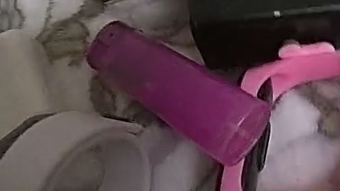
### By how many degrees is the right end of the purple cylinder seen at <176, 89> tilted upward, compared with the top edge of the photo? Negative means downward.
-34

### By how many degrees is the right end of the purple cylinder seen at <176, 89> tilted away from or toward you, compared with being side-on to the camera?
Toward by 47°

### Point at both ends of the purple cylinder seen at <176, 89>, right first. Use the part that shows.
<256, 144> and <96, 35>

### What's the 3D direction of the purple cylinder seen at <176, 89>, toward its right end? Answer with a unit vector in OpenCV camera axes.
[0.58, 0.41, -0.70]

